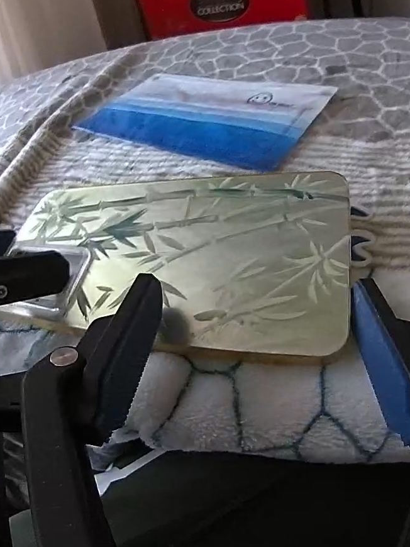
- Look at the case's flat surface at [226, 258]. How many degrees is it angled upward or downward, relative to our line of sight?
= up by 36°
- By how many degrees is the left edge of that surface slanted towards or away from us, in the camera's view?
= away by 16°
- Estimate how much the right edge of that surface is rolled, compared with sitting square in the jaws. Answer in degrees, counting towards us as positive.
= 10
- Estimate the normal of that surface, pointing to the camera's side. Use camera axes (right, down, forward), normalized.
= (-0.27, -0.54, -0.79)
